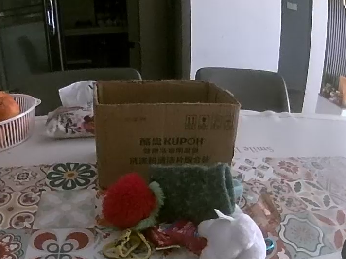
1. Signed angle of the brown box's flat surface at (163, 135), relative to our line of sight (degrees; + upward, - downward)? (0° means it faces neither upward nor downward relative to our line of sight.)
-26
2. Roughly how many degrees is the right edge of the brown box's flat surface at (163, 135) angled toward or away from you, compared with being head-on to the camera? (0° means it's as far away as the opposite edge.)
11 degrees away from me
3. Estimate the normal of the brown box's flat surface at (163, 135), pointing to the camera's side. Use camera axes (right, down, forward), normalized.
x=0.21, y=0.41, z=-0.89
